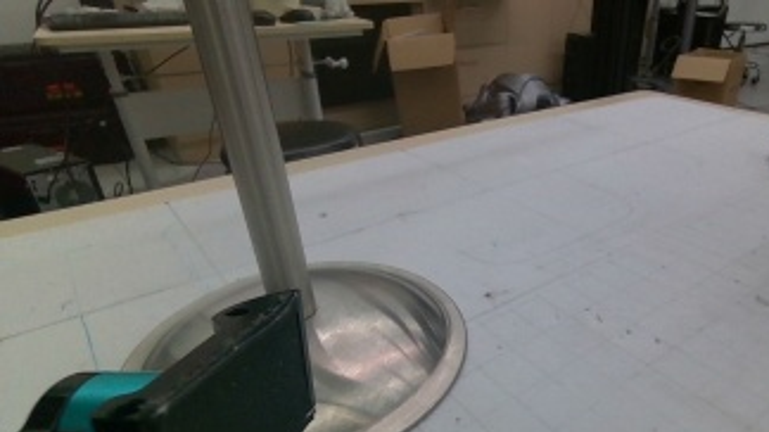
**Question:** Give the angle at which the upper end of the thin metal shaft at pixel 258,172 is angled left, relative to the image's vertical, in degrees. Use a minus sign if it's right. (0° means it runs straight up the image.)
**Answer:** 14

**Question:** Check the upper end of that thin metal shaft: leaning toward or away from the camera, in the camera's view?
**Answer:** toward the camera

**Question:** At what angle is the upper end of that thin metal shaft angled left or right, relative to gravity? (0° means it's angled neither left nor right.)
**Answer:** 0 deg

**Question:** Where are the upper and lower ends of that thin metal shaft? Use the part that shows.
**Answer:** 215,0 and 294,318

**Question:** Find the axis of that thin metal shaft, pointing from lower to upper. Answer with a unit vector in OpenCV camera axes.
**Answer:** (-0.09, -0.91, -0.41)

